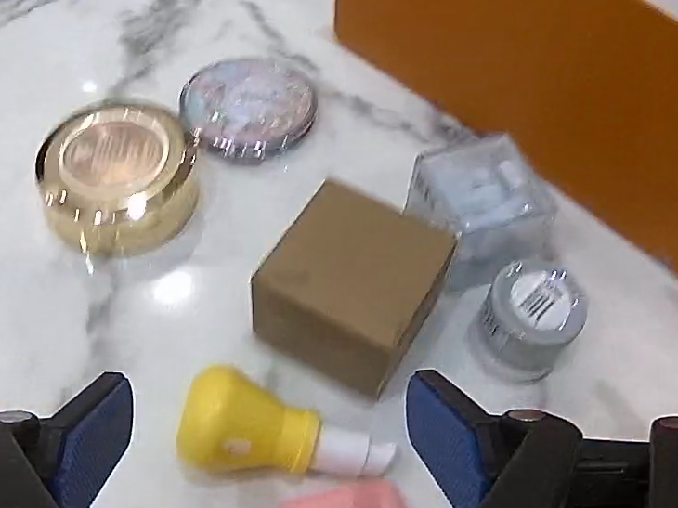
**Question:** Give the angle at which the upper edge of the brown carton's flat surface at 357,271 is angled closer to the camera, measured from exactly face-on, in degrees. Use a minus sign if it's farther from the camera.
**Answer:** -33

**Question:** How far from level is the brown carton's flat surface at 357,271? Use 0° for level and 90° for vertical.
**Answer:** 0 degrees

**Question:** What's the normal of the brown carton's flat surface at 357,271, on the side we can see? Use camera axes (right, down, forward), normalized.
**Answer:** (0.09, -0.57, -0.82)

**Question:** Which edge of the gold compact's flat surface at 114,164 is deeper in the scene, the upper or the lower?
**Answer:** upper

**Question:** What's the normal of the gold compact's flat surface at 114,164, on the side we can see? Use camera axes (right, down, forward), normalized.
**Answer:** (0.10, -0.55, -0.83)

